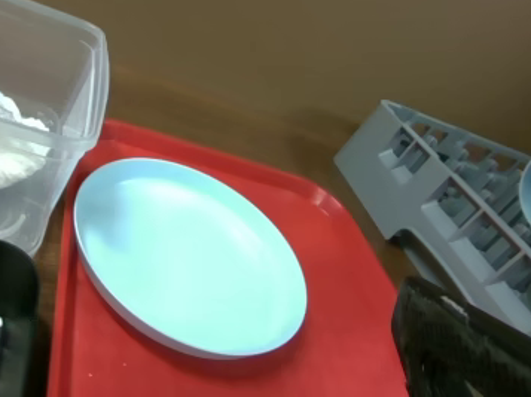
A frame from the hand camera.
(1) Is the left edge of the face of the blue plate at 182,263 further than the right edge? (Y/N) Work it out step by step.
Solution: Normal (right, down, forward): [0.48, -0.73, -0.48]
Result: N
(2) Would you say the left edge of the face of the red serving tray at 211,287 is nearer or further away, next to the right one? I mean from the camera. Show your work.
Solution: Normal (right, down, forward): [0.50, -0.73, -0.47]
Result: Nearer
